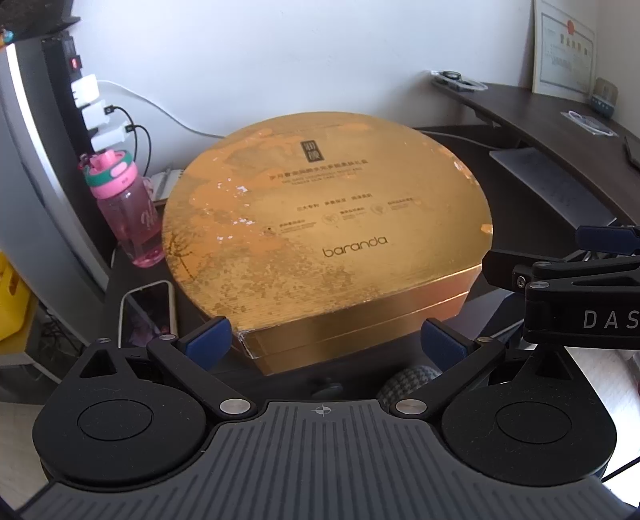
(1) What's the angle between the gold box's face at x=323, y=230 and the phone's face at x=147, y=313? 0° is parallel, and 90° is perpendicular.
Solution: 7 degrees.
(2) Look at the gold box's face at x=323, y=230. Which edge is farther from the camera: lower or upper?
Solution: Upper.
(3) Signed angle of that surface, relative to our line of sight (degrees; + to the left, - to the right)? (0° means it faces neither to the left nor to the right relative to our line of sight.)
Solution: 1
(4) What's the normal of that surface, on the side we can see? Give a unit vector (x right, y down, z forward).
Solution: x=-0.03, y=-0.58, z=-0.81
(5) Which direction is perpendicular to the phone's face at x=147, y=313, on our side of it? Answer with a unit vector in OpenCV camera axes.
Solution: x=-0.05, y=-0.68, z=-0.73
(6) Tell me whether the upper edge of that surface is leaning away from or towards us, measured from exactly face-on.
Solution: Away.
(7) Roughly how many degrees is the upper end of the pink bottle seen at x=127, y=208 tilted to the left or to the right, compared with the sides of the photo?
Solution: 23 degrees left.
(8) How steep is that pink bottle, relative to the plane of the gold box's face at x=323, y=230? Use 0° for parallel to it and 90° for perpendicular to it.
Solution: 79 degrees.
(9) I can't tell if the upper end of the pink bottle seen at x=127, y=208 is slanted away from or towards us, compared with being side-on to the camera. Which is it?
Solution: Towards.
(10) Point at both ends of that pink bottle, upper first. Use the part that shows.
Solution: x=105, y=150 and x=153, y=264
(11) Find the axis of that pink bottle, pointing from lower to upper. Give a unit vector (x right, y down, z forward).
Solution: x=-0.03, y=-0.72, z=-0.69
